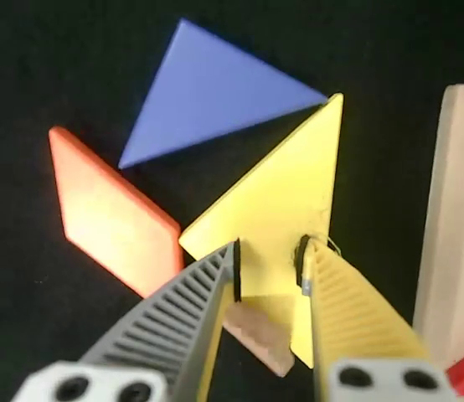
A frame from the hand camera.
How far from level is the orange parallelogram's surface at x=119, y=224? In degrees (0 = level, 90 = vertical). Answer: 2°.
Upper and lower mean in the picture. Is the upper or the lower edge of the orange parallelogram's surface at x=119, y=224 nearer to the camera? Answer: The upper edge.
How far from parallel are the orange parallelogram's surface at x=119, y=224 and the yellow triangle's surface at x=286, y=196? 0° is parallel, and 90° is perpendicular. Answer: 1°.
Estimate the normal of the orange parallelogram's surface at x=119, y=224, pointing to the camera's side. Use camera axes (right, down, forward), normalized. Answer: x=-0.06, y=0.25, z=-0.97
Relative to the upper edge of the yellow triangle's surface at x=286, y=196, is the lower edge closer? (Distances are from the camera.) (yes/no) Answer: No.
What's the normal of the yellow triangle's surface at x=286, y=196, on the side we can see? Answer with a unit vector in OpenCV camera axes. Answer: x=-0.08, y=0.25, z=-0.97
